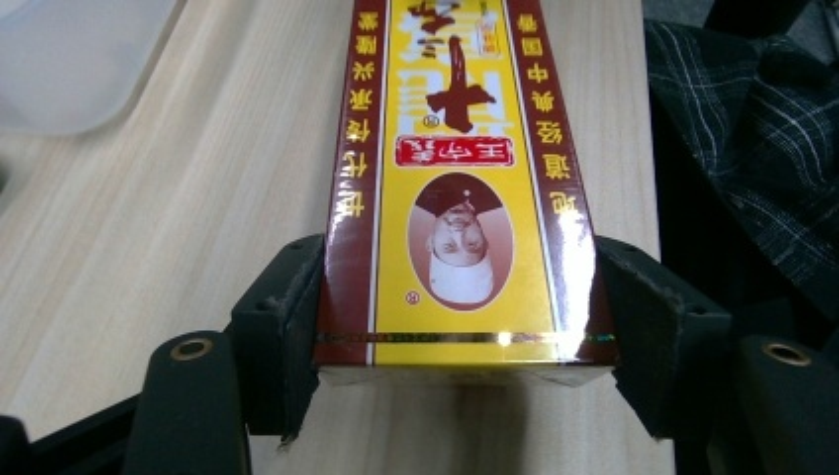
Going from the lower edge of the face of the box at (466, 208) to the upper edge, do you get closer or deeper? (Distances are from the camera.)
deeper
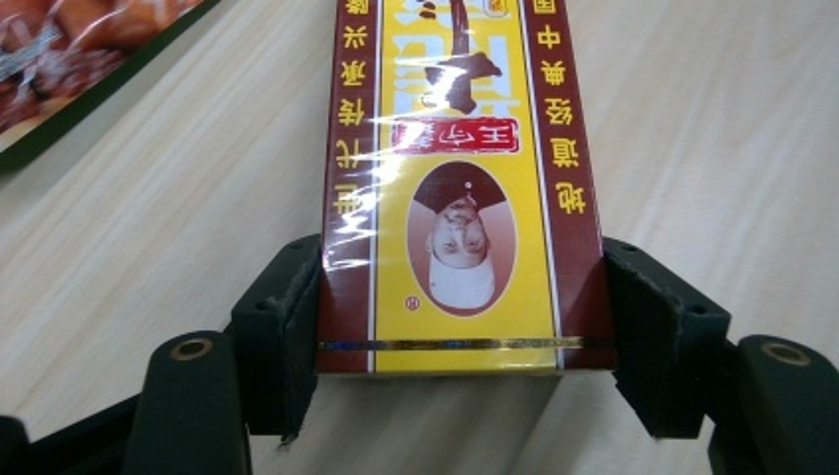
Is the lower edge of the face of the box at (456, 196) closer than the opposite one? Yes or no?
yes
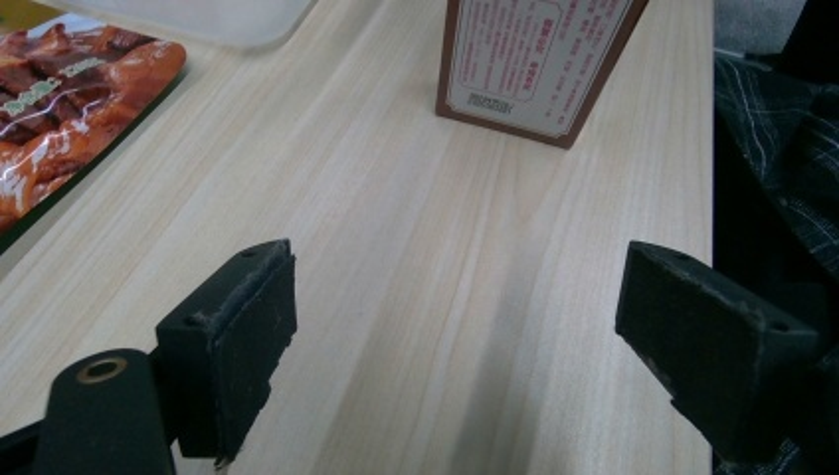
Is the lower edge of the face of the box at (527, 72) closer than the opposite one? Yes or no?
no
